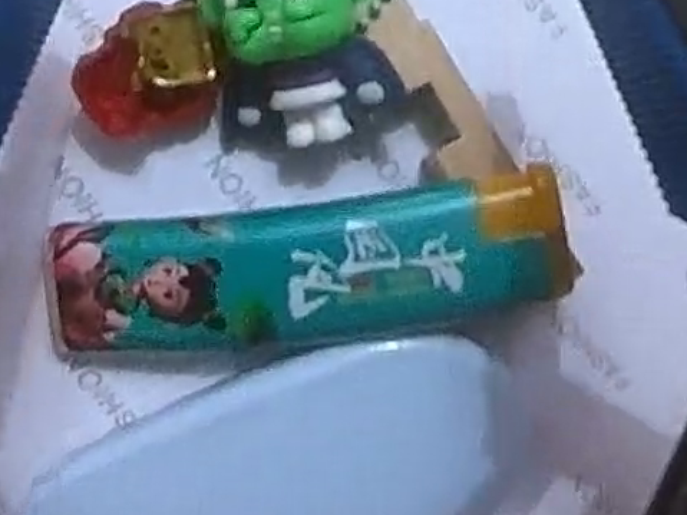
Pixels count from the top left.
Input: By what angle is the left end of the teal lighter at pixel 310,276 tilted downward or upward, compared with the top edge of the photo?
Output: Down by 9 degrees.
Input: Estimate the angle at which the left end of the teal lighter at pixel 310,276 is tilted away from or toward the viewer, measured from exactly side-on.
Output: Away by 6 degrees.
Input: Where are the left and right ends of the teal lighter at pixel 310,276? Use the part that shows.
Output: 50,298 and 566,218
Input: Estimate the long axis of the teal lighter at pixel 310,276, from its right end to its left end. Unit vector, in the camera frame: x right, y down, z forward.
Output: (-0.98, 0.19, 0.06)
